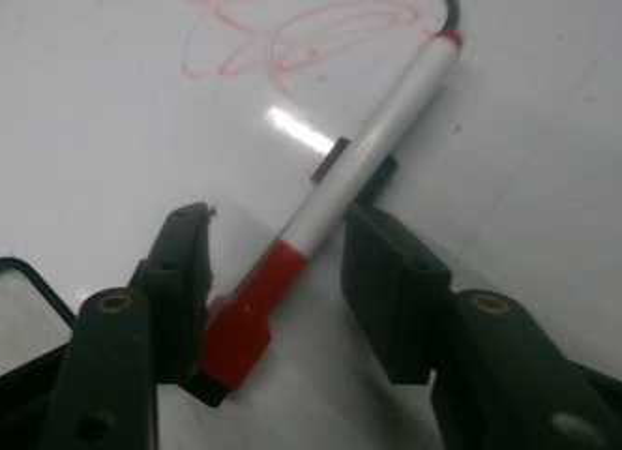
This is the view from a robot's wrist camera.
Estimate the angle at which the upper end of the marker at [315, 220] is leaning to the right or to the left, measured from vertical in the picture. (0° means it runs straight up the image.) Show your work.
Ends: upper [456, 31]; lower [188, 390]
Result: right by 37 deg
